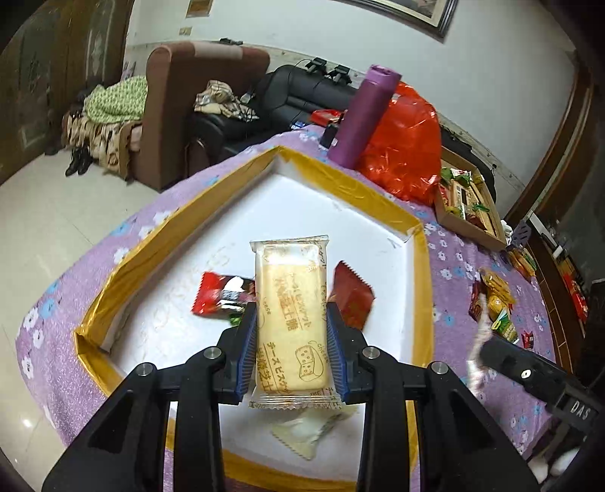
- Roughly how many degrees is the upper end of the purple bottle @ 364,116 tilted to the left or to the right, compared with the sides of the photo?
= right by 26°
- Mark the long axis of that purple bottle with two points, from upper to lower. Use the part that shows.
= 388,67 and 339,166
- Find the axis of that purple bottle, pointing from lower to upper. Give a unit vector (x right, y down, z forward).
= x=0.38, y=-0.73, z=-0.57
